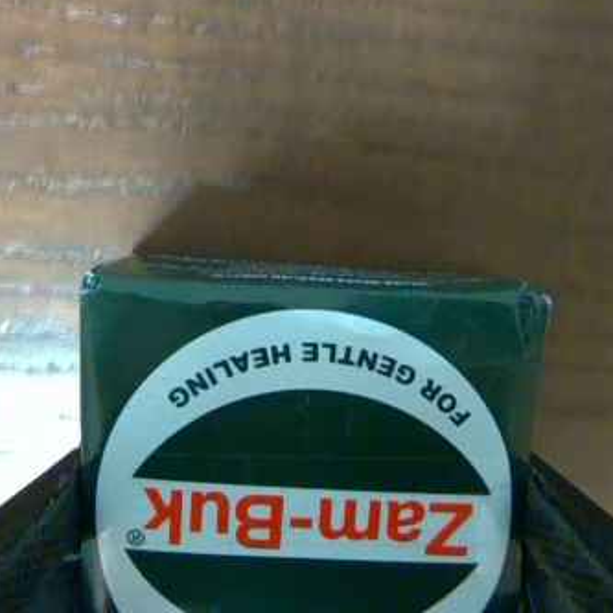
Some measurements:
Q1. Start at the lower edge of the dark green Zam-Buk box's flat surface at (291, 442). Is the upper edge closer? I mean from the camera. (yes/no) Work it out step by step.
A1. Normal (right, down, forward): [0.03, 0.10, -0.99]
Result: yes

